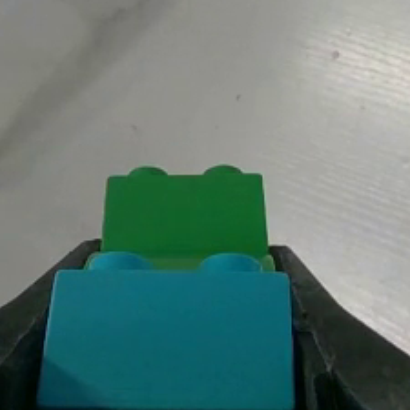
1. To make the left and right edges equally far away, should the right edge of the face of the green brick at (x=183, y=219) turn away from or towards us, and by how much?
turn it away from us by 3°
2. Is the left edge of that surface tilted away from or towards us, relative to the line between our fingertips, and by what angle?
0°
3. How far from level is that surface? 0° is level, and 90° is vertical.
44°
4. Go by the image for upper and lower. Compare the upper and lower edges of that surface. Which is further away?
upper
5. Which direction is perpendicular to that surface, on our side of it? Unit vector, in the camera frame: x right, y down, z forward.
[-0.02, -0.57, -0.82]
